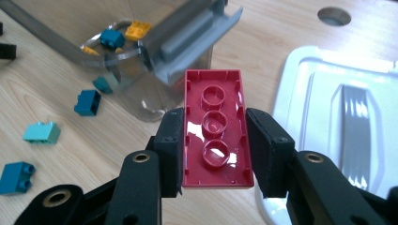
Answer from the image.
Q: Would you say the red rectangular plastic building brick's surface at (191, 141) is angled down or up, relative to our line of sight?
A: Up
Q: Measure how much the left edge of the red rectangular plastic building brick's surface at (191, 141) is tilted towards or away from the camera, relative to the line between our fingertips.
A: 0°
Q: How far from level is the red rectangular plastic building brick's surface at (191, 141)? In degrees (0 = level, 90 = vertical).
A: 5°
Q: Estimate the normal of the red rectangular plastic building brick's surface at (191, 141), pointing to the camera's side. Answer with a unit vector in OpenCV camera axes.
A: x=0.01, y=-0.48, z=-0.87
